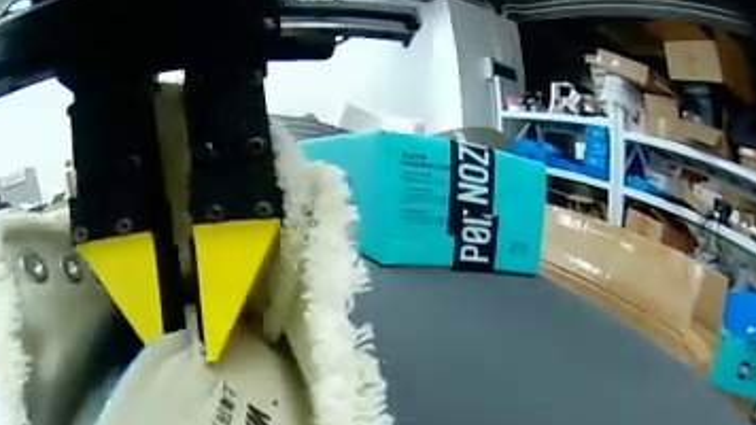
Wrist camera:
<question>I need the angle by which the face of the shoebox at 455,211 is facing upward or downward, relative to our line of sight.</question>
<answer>10° down.</answer>
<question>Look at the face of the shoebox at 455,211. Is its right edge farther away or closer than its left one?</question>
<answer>Farther away.</answer>
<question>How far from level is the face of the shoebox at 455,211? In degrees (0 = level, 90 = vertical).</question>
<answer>89°.</answer>
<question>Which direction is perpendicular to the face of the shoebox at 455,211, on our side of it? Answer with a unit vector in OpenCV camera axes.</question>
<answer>(0.39, 0.14, -0.91)</answer>
